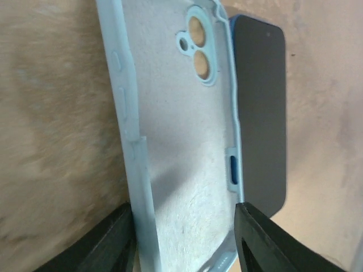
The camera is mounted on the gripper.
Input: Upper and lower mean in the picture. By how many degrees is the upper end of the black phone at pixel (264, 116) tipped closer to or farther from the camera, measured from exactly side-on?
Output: closer to the camera by 7 deg
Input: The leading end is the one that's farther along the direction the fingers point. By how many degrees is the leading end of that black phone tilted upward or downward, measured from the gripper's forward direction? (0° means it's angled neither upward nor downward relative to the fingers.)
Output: upward by 74 deg
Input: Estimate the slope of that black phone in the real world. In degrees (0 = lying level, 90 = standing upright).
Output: 1 deg
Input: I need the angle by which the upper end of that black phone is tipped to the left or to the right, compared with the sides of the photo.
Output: to the left by 2 deg
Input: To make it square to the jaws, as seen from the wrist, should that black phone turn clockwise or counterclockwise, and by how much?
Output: turn it clockwise by 4 deg
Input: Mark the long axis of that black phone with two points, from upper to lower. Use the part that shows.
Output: (260, 9) and (266, 216)
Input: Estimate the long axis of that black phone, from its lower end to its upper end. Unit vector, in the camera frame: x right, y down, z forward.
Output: [-0.09, -0.98, -0.16]
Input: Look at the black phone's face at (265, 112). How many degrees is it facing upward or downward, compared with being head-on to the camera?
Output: 0 deg
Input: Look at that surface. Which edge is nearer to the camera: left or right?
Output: the left edge
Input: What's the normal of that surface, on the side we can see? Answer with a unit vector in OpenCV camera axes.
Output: [0.67, 0.06, -0.74]
